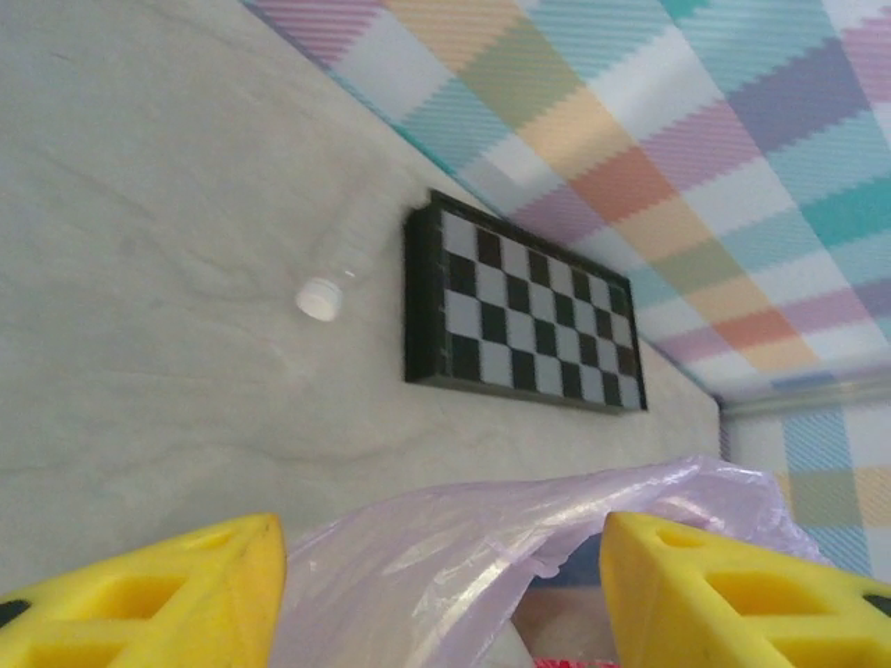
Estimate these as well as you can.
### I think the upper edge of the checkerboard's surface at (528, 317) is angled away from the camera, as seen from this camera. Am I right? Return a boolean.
True

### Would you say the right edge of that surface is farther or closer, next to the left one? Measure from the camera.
Farther

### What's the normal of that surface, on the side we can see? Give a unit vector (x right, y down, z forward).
x=0.67, y=-0.24, z=-0.70

